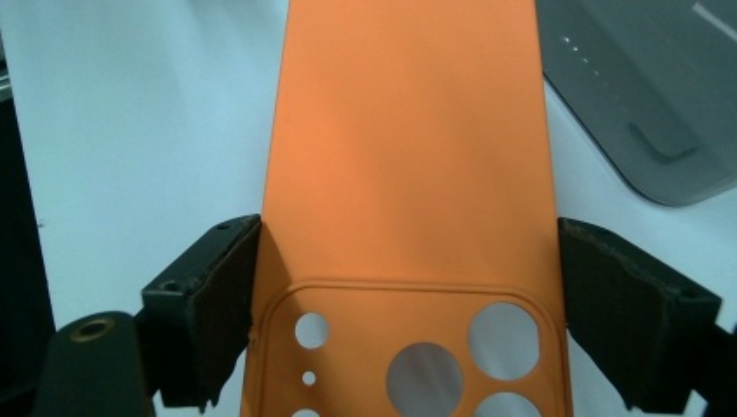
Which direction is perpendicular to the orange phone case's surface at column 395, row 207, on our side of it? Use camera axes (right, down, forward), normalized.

(0.00, -0.28, -0.96)

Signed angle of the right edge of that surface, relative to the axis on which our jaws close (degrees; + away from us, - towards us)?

-1

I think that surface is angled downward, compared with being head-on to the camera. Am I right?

No.

